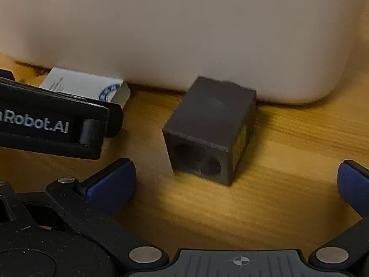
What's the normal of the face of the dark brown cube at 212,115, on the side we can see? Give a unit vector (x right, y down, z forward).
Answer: [-0.09, -0.60, -0.79]
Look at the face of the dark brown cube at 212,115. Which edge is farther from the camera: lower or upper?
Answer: upper
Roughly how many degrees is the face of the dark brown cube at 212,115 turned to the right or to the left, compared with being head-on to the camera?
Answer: 2 deg left
